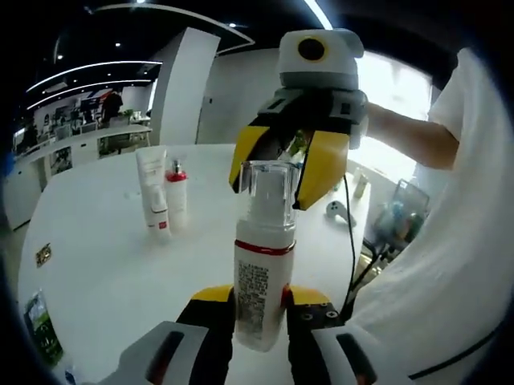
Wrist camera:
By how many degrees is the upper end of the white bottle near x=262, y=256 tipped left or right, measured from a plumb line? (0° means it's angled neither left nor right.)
left by 17 degrees
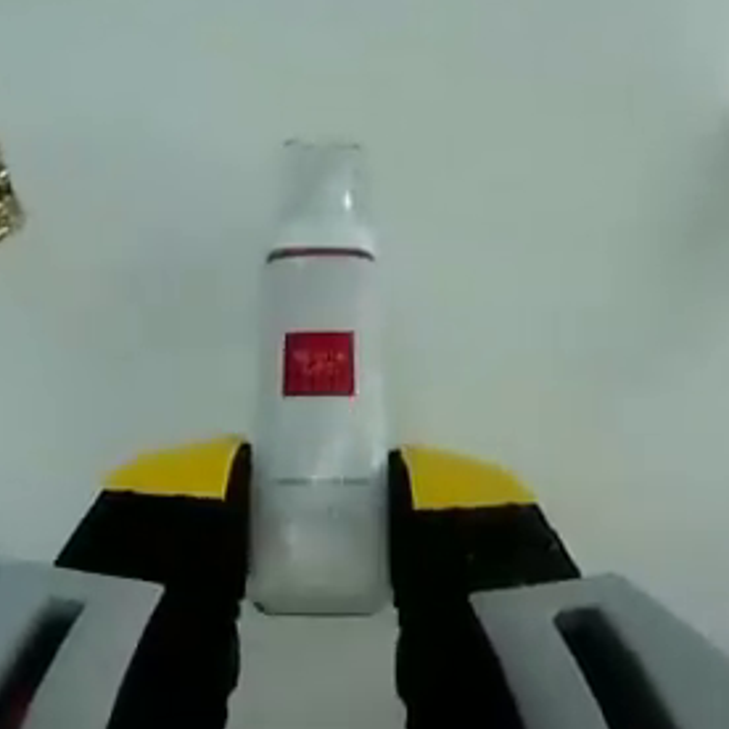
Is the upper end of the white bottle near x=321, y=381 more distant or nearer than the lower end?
more distant
